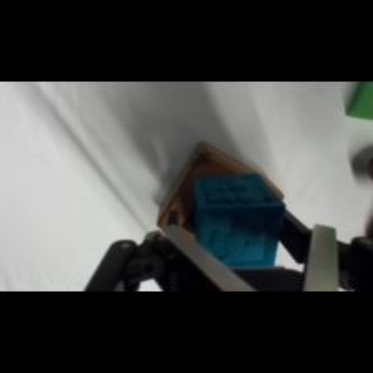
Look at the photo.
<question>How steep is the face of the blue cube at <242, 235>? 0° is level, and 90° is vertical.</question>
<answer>10°</answer>
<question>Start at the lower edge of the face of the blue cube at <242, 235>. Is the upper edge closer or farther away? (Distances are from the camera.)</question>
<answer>closer</answer>
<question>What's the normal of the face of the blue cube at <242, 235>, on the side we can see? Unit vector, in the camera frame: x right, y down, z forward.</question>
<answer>(-0.01, 0.22, -0.97)</answer>
